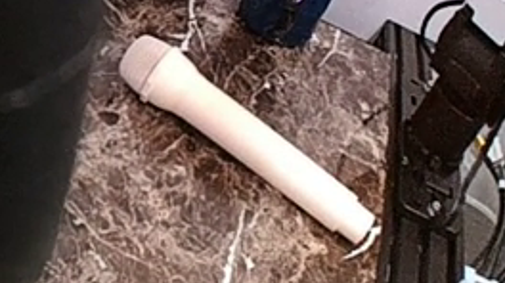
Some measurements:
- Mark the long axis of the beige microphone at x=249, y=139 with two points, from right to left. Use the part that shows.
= x=369, y=232 and x=127, y=49
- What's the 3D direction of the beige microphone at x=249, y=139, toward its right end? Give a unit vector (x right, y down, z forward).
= x=0.81, y=0.59, z=0.00
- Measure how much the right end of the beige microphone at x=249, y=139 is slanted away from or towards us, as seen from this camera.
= 0 degrees
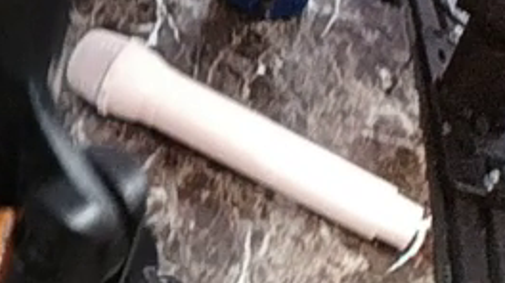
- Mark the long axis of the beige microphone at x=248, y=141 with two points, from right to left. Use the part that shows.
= x=420, y=235 and x=76, y=47
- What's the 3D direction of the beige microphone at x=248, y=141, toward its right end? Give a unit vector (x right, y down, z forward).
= x=0.88, y=0.48, z=-0.01
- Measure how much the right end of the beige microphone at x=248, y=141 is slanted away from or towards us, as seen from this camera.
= Towards by 1 degree
